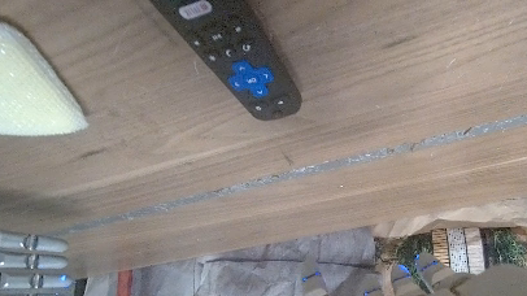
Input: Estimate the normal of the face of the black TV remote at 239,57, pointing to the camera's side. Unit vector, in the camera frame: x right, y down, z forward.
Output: x=-0.01, y=0.86, z=-0.51
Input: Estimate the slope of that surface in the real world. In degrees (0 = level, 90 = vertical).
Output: 0 degrees.
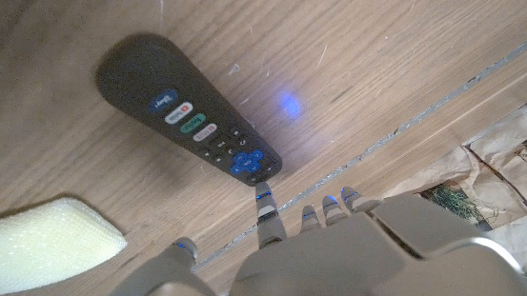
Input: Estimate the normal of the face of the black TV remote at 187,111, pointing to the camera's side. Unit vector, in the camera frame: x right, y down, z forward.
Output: x=0.32, y=0.65, z=-0.68
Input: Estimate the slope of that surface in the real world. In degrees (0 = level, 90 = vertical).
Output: 6 degrees.
